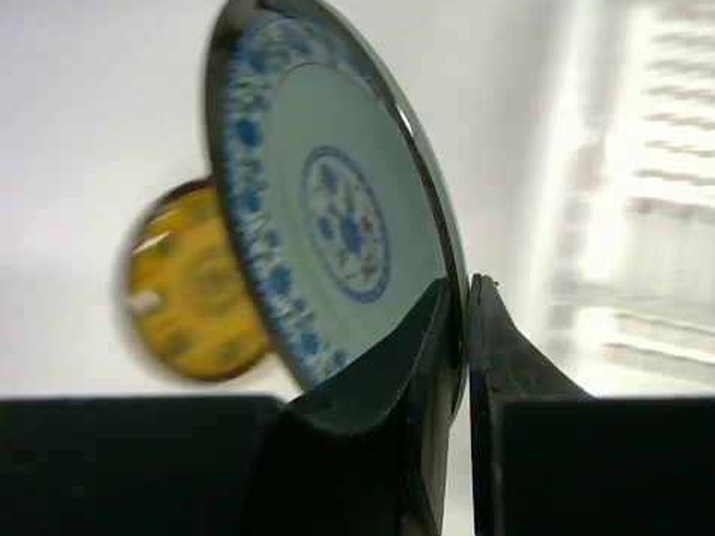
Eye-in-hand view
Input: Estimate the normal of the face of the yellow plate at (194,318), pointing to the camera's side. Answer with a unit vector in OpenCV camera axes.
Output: [-0.40, -0.08, -0.91]
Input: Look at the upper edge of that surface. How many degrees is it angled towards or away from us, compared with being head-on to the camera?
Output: away by 2°
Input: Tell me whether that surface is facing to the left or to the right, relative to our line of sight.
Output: left
